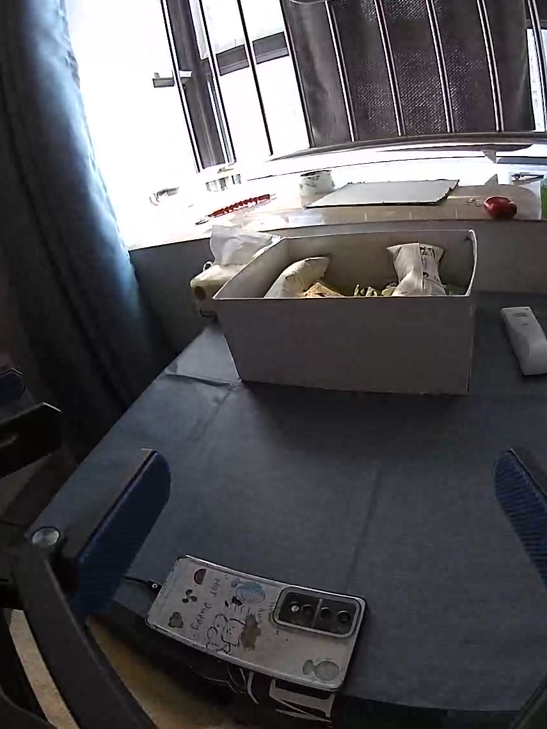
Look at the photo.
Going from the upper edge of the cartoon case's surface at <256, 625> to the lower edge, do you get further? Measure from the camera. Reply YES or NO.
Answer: NO
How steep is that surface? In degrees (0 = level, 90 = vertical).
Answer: 1 degree
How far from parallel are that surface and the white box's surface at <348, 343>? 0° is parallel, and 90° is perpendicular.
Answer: 89 degrees
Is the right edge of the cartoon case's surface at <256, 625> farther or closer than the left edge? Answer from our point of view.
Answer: closer
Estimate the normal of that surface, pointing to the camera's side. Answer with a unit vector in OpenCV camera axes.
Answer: (-0.25, -0.79, -0.56)
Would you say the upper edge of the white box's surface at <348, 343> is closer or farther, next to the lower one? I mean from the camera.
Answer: closer
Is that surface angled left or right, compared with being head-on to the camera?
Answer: left
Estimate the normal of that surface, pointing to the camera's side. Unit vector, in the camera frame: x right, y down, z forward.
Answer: (-0.40, 0.59, -0.70)
